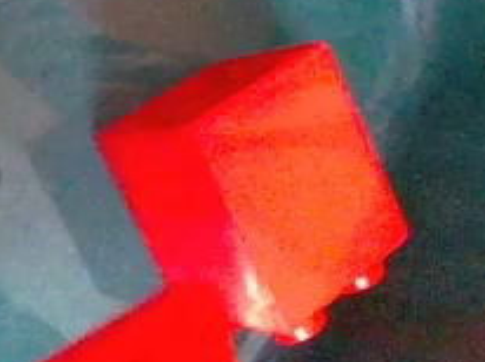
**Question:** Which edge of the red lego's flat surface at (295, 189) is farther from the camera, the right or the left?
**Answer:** right

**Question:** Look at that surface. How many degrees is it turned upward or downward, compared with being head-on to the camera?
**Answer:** up by 1°

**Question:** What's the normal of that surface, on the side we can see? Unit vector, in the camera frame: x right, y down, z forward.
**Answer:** x=0.57, y=-0.03, z=-0.82

